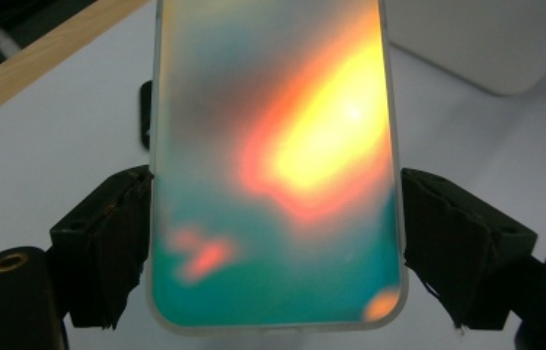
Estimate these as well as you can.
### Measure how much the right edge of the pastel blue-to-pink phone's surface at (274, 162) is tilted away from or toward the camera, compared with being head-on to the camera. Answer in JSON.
{"direction": "away", "degrees": 7}

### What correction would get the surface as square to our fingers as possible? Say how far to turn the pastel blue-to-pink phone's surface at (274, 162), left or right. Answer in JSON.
{"turn": "left", "degrees": 2}

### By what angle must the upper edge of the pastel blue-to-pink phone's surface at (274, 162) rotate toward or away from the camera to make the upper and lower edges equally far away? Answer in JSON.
{"turn": "toward", "degrees": 10}

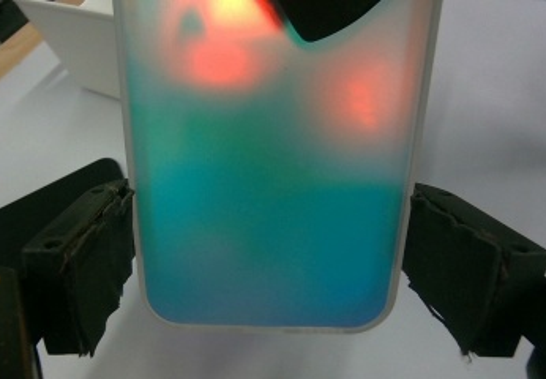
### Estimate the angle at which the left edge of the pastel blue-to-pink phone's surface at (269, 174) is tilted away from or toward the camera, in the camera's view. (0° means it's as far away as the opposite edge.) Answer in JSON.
{"direction": "toward", "degrees": 2}

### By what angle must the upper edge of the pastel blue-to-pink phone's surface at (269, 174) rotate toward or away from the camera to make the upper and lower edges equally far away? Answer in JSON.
{"turn": "away", "degrees": 11}

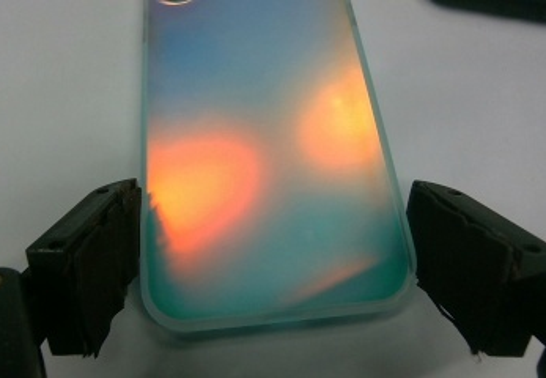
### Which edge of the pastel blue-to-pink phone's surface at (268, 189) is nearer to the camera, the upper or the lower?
Lower

